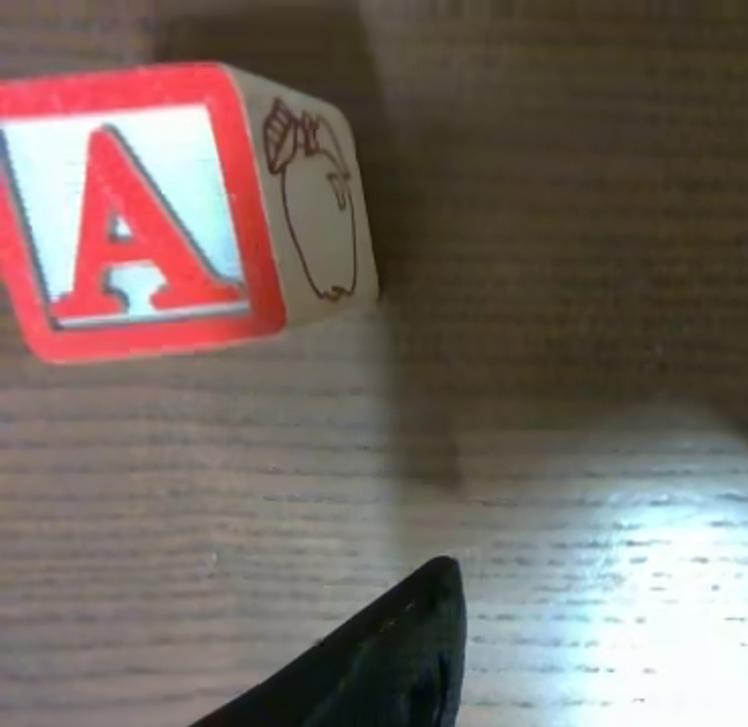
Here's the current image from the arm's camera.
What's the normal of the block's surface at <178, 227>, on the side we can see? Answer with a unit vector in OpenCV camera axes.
x=-0.33, y=0.22, z=-0.92

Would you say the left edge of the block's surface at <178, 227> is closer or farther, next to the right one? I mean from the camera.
farther

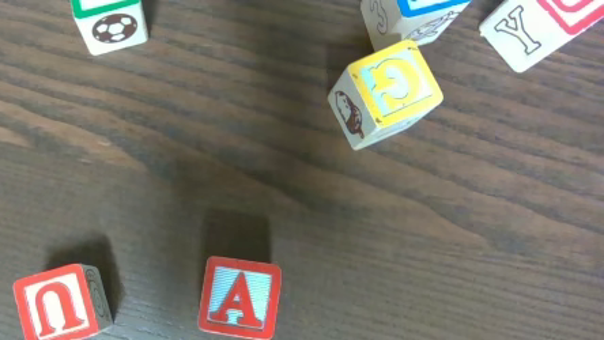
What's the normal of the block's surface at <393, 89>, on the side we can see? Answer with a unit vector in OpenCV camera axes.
x=0.21, y=-0.24, z=-0.95

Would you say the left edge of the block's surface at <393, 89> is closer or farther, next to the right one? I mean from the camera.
closer

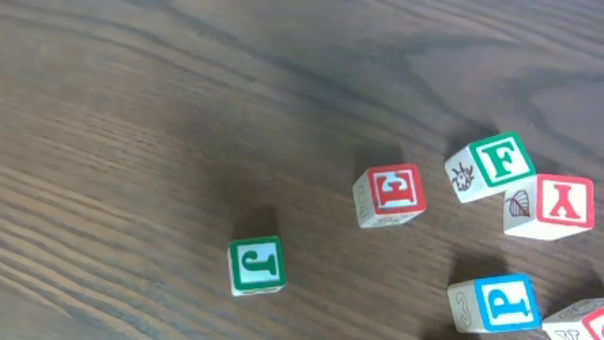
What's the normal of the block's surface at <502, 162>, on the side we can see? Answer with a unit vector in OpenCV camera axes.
x=0.16, y=-0.37, z=-0.92

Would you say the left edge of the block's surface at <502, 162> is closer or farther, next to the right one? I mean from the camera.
closer

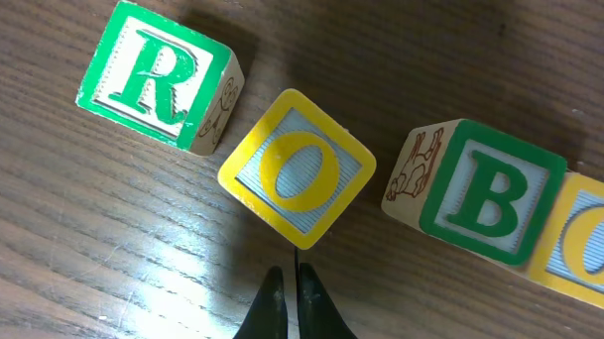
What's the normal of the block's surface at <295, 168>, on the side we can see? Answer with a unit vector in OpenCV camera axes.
x=0.07, y=0.03, z=-1.00

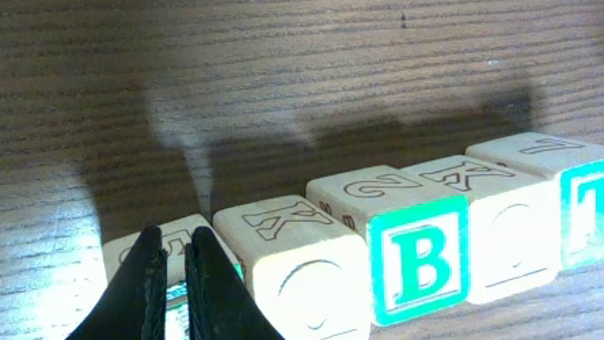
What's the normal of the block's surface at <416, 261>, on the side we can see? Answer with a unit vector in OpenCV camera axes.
x=0.47, y=0.24, z=-0.85

